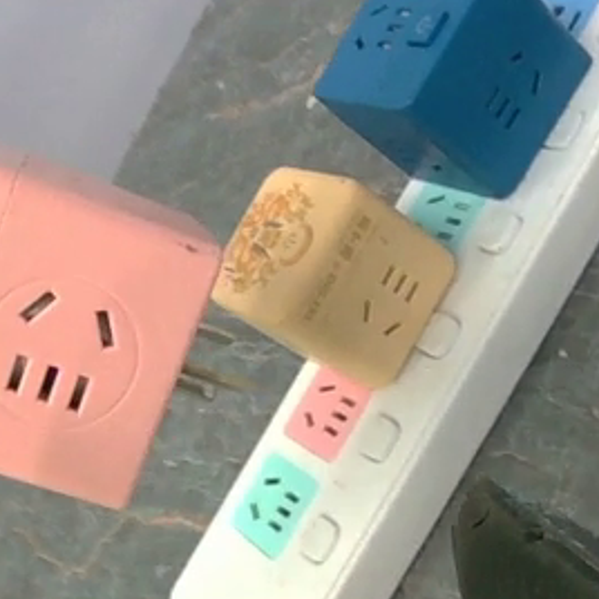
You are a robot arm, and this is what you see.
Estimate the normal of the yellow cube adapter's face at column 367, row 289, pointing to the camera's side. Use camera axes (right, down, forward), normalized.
x=0.49, y=0.28, z=-0.83
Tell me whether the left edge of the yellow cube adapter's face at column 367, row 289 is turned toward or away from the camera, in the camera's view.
toward the camera
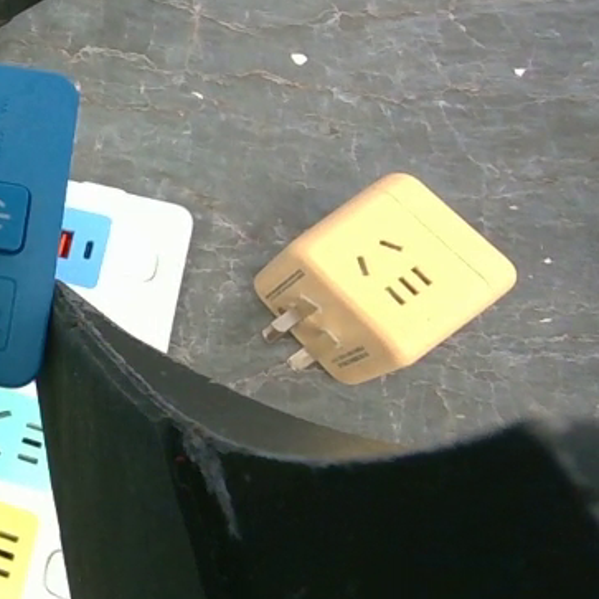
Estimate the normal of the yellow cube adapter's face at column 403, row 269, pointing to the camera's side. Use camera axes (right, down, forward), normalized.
x=0.34, y=-0.27, z=-0.90
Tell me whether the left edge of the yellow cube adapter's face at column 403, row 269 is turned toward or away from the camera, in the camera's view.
toward the camera
